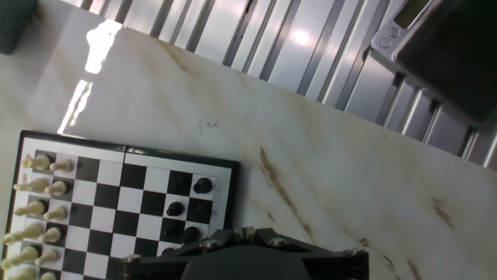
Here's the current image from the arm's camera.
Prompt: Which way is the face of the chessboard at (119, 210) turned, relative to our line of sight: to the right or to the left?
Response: To the left.

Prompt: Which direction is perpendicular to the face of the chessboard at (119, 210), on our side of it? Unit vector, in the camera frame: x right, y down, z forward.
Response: [-0.09, 0.00, -1.00]

